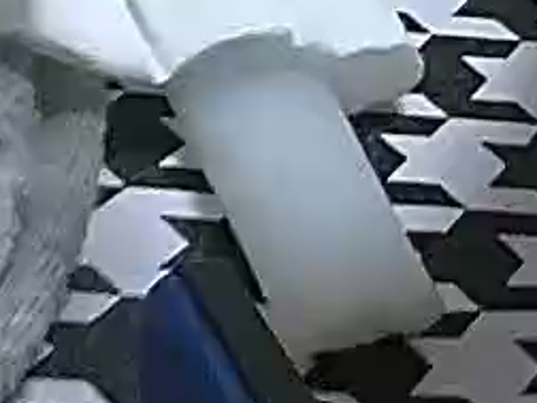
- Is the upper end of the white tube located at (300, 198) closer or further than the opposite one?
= Further
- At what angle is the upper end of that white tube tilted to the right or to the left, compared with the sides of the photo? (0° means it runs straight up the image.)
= To the left by 25°
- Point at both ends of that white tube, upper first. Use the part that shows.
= (224, 39) and (371, 358)
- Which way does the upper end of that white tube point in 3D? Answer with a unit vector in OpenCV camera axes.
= x=-0.39, y=-0.83, z=0.39
